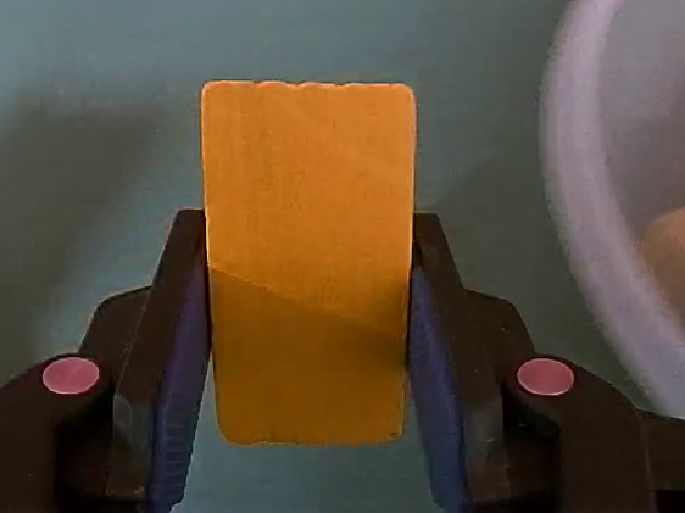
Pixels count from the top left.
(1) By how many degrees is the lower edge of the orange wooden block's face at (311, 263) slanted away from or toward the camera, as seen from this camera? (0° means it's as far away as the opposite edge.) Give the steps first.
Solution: Normal (right, down, forward): (0.04, 0.38, -0.92)
Result: 23 degrees away from the camera
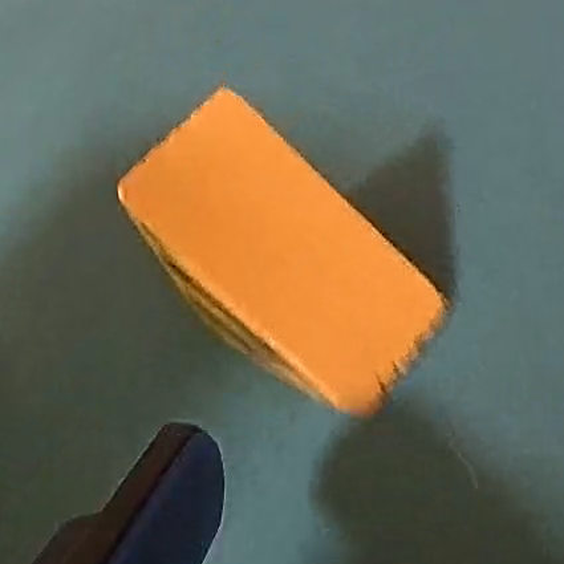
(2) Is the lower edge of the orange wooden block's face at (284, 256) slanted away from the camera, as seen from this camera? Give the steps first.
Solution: Normal (right, down, forward): (0.23, -0.11, -0.97)
Result: No
